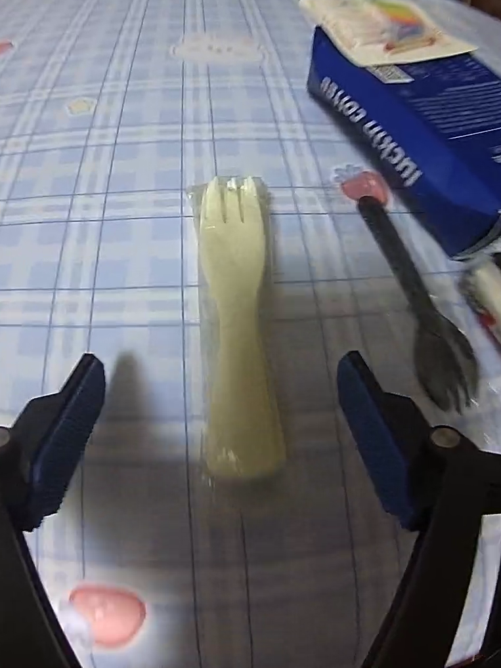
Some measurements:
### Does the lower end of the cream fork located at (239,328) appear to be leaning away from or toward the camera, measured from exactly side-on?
Toward the camera

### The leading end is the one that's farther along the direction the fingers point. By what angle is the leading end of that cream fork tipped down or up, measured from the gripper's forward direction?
Up by 47°

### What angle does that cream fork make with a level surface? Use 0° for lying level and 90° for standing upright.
7°

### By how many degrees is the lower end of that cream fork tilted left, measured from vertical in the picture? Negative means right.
-3

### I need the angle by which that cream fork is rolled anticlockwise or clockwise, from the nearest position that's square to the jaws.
Anticlockwise by 3°

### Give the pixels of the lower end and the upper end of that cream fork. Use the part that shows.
(247,478) and (229,177)

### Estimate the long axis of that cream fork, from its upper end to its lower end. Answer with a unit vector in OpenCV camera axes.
x=0.07, y=0.96, z=-0.27

